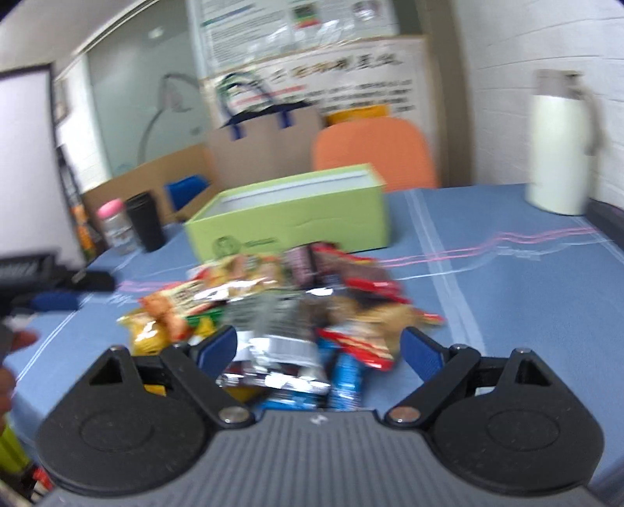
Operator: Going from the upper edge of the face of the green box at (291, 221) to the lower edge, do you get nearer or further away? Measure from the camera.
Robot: Further away
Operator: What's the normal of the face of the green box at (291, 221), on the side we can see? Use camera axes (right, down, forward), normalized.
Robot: [-0.04, 0.46, -0.89]
